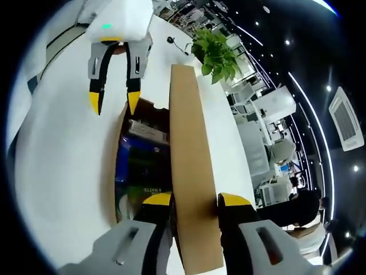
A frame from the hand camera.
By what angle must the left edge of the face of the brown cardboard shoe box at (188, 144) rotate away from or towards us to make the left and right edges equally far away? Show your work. Normal (right, down, forward): [0.03, -0.43, -0.90]
Result: Turn it 5° away from us
